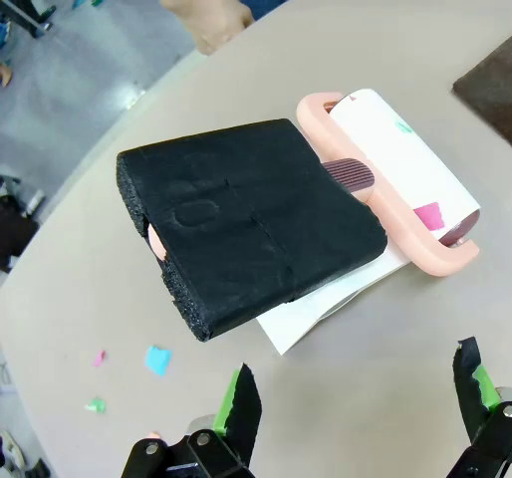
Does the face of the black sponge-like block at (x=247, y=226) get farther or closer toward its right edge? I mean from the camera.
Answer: farther
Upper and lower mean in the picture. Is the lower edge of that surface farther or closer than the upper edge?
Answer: closer
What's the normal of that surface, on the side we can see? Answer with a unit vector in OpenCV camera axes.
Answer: (0.22, -0.55, -0.81)
